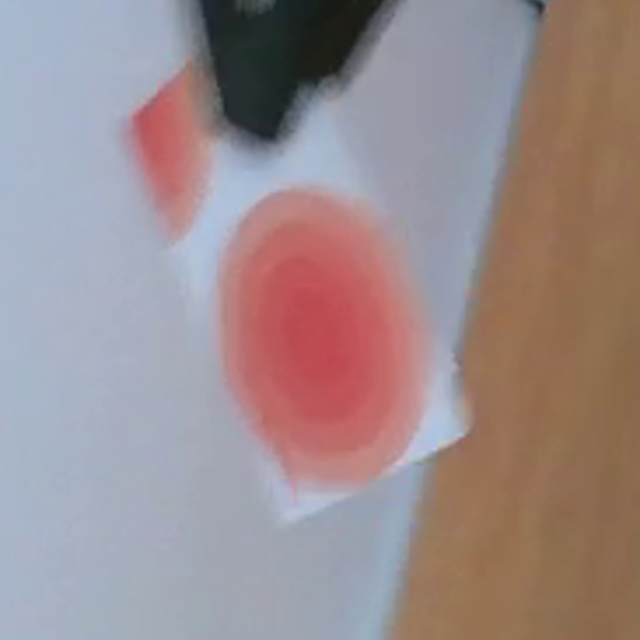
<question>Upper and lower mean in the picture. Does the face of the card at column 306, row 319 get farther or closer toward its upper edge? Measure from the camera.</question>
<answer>Closer.</answer>
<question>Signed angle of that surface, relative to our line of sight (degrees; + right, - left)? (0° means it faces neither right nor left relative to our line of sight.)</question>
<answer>-44</answer>
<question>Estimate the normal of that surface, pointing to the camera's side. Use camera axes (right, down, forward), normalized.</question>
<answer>x=-0.68, y=0.17, z=-0.71</answer>
